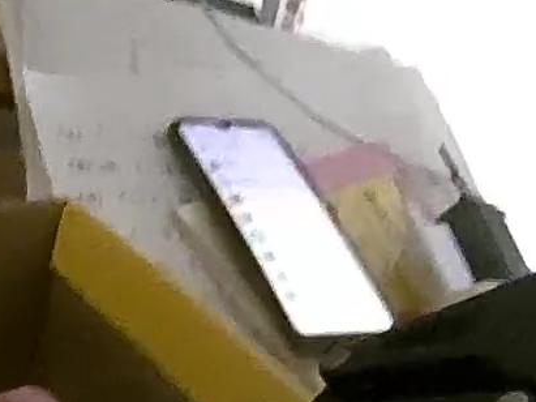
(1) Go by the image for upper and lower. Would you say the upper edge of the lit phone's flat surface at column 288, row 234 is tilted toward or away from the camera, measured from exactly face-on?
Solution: away
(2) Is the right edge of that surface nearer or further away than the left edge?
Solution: further away
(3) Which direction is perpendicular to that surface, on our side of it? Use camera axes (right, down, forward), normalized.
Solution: x=0.41, y=-0.71, z=-0.57
